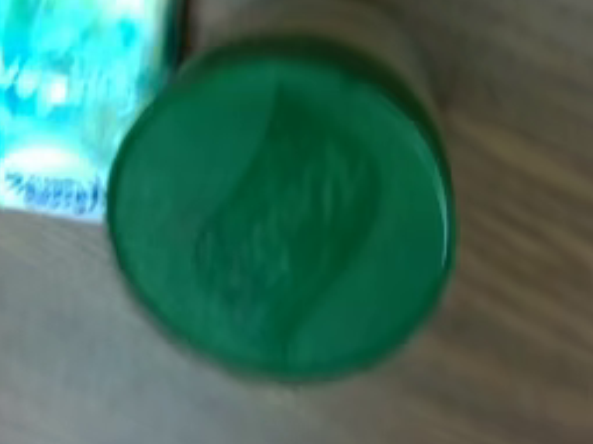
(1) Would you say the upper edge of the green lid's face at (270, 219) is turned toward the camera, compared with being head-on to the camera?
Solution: Yes
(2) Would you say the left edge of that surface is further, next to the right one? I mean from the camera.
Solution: Yes
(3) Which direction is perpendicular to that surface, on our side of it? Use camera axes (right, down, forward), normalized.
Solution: (-0.10, 0.38, -0.92)
